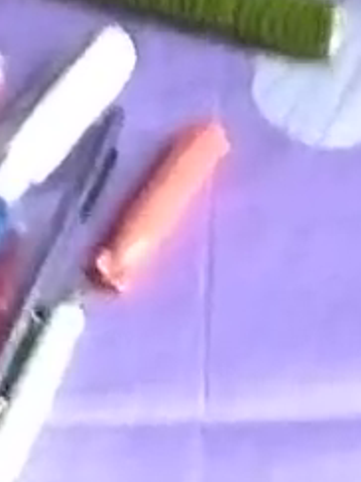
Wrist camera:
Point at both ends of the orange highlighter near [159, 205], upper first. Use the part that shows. [216, 122] and [102, 287]
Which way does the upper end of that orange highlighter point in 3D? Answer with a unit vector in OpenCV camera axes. x=0.45, y=-0.71, z=0.54
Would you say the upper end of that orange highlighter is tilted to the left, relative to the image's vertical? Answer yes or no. no
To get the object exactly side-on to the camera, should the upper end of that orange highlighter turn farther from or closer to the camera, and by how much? turn it closer to the camera by 34 deg
